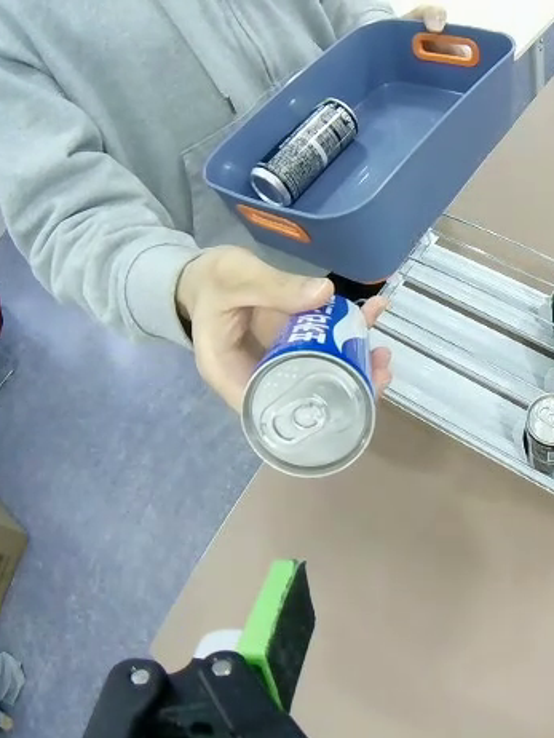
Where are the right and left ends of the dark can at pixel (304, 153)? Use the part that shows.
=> (351, 110) and (259, 197)
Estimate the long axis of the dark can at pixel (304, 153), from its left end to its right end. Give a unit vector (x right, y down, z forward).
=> x=0.60, y=-0.77, z=0.21
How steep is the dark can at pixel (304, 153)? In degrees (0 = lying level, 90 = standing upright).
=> 4 degrees.
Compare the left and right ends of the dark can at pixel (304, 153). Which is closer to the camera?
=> Left.
